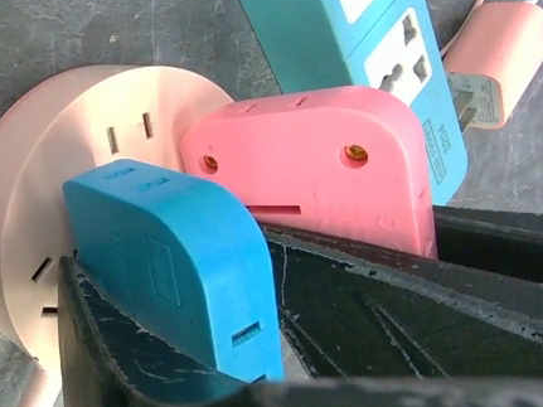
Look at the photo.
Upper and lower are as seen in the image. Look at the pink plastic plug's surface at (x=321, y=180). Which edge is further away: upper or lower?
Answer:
the lower edge
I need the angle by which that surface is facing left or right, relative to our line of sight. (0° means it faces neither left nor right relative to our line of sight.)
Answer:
22° left
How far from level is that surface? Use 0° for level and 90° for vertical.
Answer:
75°
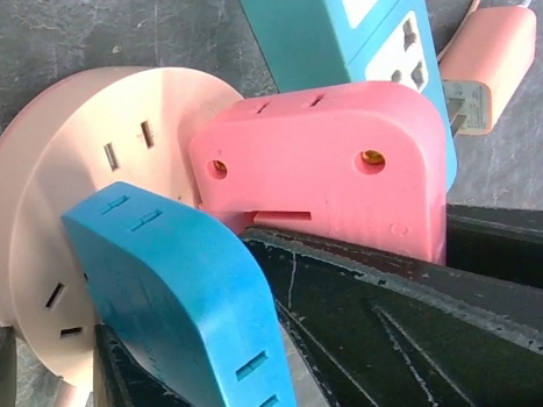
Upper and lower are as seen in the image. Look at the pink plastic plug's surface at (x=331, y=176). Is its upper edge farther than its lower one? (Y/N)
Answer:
N
